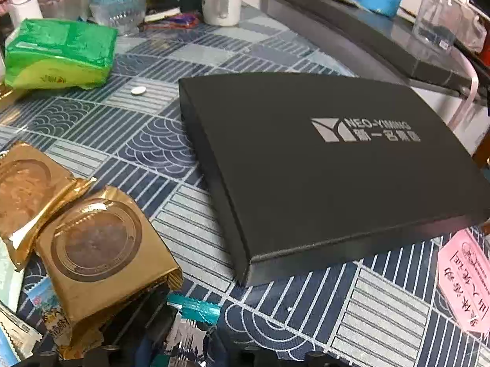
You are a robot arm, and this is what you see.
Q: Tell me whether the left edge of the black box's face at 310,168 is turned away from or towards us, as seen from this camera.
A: Towards.
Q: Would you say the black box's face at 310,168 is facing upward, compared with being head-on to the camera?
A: Yes.
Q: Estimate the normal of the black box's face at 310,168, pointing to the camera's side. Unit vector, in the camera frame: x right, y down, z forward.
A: x=0.13, y=-0.65, z=-0.75
